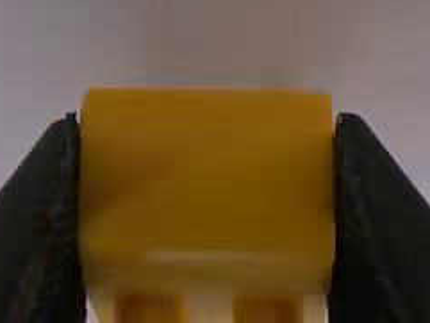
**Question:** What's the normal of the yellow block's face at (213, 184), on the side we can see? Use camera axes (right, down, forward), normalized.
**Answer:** [0.00, -0.11, -0.99]

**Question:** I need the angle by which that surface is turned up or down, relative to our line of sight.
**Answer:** up by 5 deg

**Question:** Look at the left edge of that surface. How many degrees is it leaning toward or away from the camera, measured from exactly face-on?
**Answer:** 0 deg

